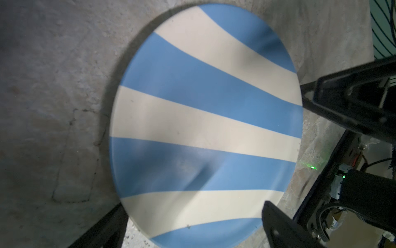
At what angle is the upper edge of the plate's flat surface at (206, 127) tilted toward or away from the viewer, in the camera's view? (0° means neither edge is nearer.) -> Toward by 7°.
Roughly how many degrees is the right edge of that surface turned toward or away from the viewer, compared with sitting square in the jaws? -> Away by 25°.
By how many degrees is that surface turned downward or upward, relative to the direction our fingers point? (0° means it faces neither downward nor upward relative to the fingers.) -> Up by 20°.
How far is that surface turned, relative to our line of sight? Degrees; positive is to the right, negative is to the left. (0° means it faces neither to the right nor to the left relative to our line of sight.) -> 30
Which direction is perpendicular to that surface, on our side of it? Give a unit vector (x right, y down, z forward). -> x=0.45, y=0.08, z=-0.89
